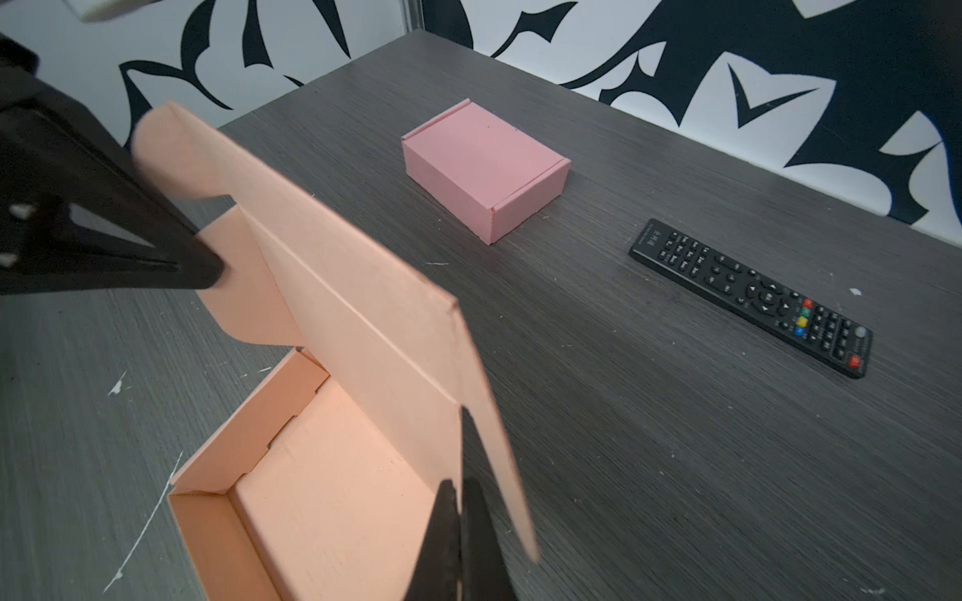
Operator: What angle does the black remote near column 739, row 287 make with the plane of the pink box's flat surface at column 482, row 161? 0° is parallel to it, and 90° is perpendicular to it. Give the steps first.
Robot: Ends: left column 639, row 234; right column 878, row 363
Axis, right to left (right, down, forward): x=-0.79, y=-0.54, z=0.29
Other normal: x=-0.03, y=-0.54, z=-0.84
Result: 4°
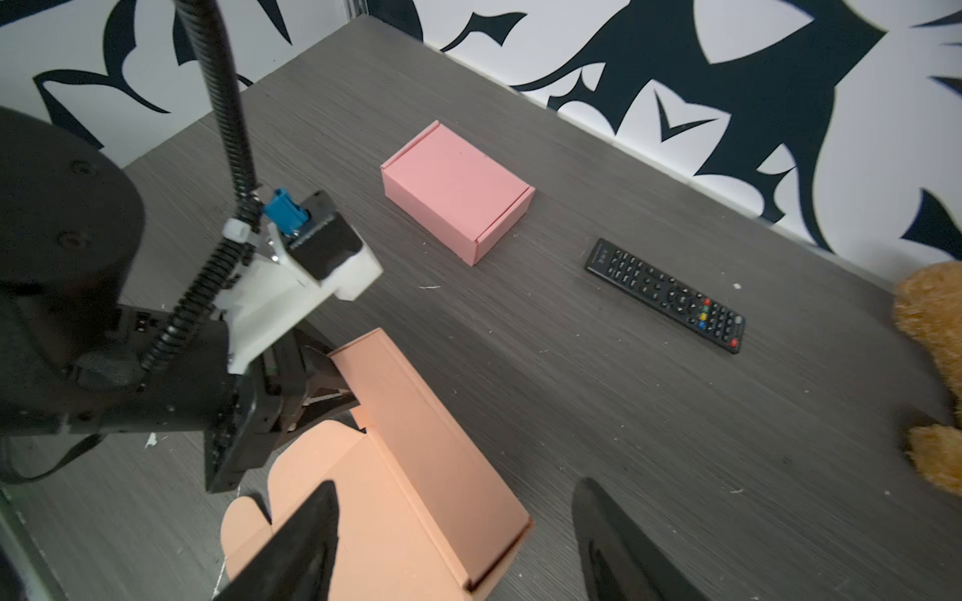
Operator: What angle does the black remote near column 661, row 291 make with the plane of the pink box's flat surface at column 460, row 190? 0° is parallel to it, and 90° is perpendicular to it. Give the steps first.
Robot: Ends: left column 591, row 251; right column 747, row 341
Axis, right to left (right, down, forward): x=-0.86, y=-0.51, z=0.08
Other normal: x=0.08, y=-0.42, z=-0.90
Result: 4°
